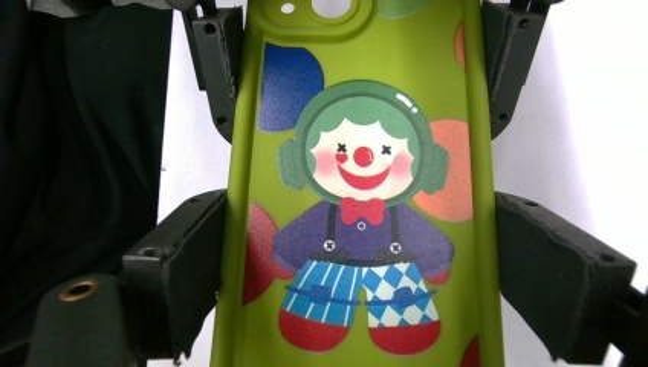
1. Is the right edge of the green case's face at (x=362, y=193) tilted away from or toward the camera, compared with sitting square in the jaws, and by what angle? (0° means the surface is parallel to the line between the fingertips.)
2° toward the camera
